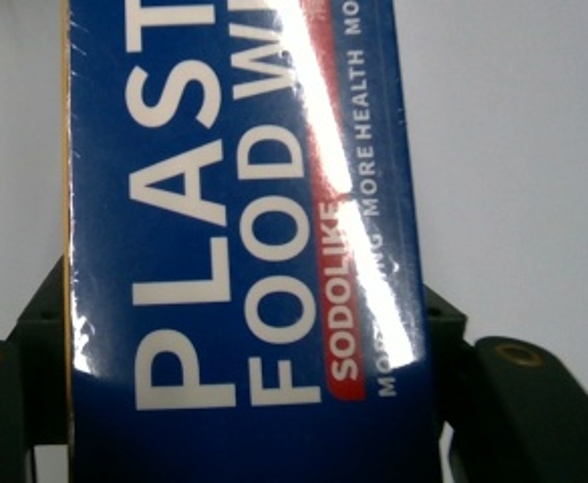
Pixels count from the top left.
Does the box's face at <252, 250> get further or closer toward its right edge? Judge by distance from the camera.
Further
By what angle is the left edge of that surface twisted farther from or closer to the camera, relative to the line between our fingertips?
Farther from the camera by 1 degree
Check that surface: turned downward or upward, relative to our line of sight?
Upward
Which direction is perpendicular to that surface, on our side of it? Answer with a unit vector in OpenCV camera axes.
x=0.24, y=-0.16, z=-0.96
